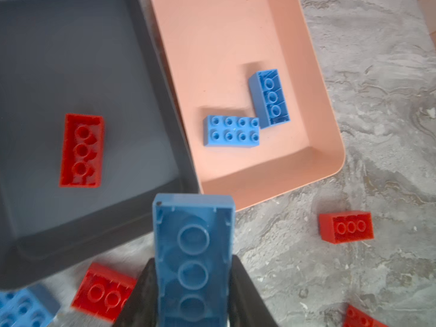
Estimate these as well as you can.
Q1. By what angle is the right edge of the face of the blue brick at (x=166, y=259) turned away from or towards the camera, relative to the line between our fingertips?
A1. towards by 4°

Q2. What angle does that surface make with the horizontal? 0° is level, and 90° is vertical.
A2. 26°

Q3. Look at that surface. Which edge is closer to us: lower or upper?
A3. upper

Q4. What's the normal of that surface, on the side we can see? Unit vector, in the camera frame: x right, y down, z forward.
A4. (0.06, 0.27, -0.96)

